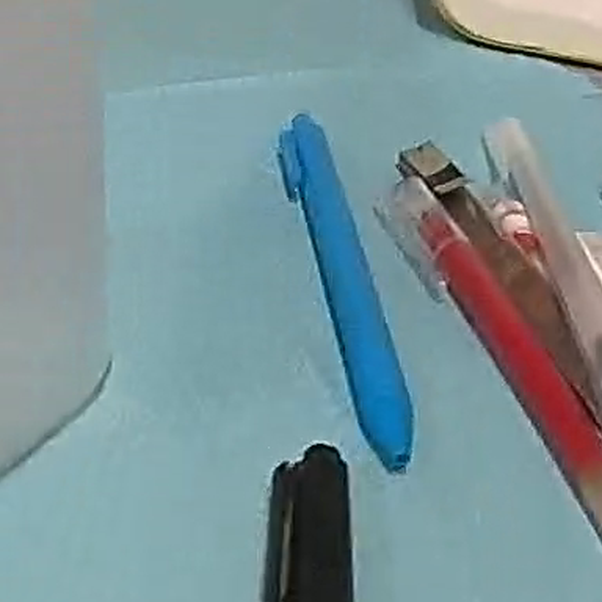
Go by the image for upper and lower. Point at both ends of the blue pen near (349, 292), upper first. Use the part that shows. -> (294, 115) and (401, 473)
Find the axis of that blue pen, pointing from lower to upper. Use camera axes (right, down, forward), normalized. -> x=-0.14, y=-0.61, z=0.78
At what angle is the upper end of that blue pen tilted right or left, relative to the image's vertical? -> left by 17°
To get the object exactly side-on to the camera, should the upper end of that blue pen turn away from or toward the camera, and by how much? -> turn it toward the camera by 54°
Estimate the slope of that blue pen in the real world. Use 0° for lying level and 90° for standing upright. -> 1°
